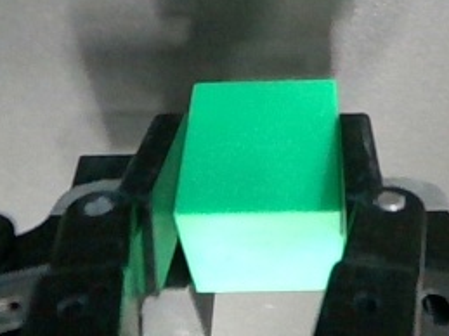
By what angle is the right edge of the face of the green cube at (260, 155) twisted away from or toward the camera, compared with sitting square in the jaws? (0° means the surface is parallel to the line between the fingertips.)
0 deg
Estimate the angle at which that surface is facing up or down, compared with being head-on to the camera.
34 deg up
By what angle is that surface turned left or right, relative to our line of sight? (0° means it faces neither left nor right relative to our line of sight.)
4 deg left
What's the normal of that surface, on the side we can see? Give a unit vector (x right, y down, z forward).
(-0.10, -0.54, -0.83)
